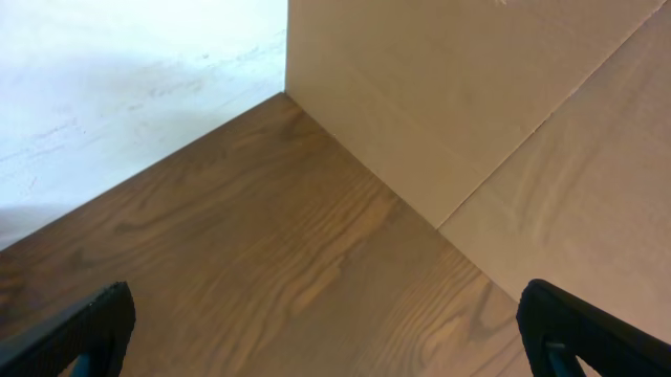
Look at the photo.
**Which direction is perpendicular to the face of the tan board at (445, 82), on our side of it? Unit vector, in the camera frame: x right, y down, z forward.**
x=-0.72, y=0.55, z=-0.43

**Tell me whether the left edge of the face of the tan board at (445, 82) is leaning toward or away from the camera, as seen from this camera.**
Away

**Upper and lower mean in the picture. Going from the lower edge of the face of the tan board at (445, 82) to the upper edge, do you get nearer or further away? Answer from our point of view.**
Nearer

